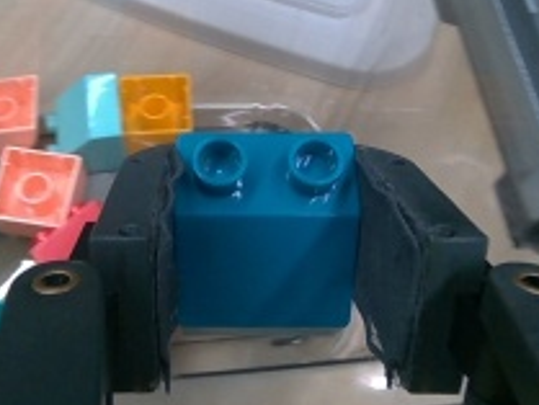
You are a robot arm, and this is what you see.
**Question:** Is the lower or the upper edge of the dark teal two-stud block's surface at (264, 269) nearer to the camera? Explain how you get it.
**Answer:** Normal (right, down, forward): x=0.09, y=0.33, z=-0.94
Result: Upper.

